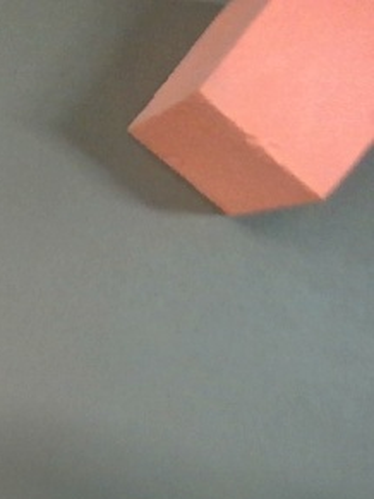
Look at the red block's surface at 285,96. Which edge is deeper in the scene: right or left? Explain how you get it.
Normal (right, down, forward): [0.45, -0.03, -0.89]
Result: Right
